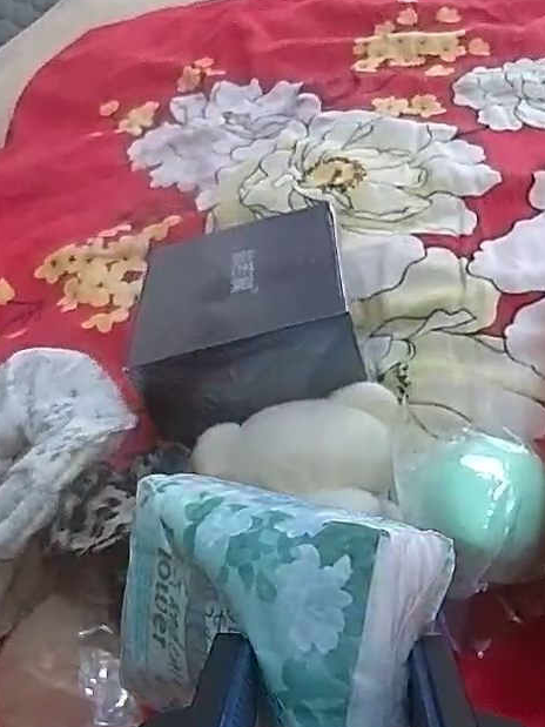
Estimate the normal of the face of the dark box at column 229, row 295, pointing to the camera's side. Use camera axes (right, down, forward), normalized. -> (-0.29, -0.72, -0.64)
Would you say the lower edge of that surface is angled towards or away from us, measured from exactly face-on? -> Towards.
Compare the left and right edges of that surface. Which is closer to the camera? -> Right.
